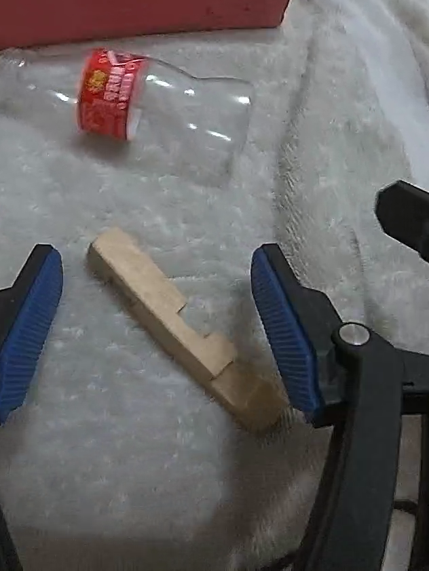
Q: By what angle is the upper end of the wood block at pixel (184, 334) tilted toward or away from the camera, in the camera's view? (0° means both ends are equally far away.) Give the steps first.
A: Ends: upper (98, 235); lower (275, 427)
Axis, lower to upper (right, down, forward): (-0.67, -0.74, -0.01)
Result: 3° toward the camera
